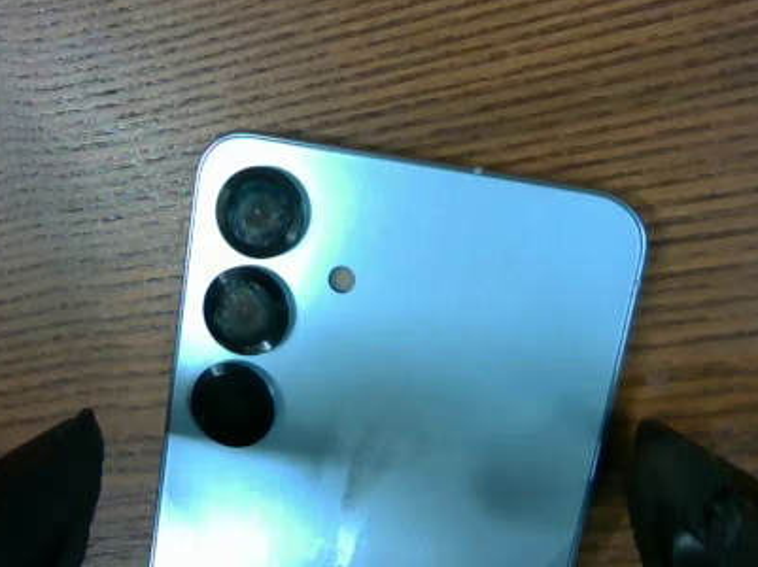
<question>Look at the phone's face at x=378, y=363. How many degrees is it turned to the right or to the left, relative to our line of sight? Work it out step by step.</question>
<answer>Normal (right, down, forward): (-0.12, 0.17, -0.98)
Result: left by 7 degrees</answer>
